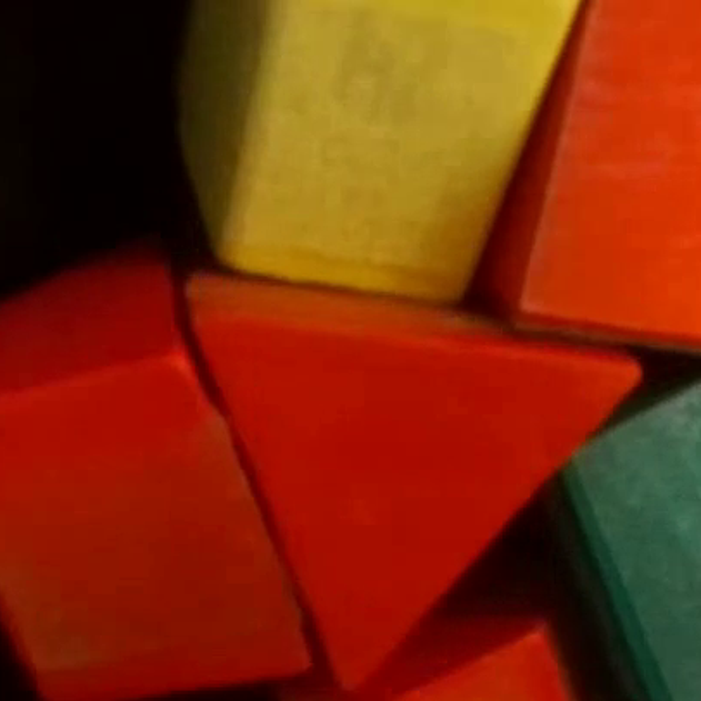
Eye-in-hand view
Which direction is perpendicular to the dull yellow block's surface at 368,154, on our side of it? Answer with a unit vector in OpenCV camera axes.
x=0.12, y=0.35, z=-0.93

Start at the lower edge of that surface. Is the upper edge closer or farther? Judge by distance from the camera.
Closer.

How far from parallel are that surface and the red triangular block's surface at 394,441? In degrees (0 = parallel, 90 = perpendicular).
4°.

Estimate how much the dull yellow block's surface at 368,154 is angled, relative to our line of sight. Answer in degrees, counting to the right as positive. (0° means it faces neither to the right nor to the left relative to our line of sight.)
8

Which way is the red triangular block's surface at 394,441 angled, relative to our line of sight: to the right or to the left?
Right.

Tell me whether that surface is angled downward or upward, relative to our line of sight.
Down.

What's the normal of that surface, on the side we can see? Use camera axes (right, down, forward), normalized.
x=0.12, y=0.28, z=-0.95

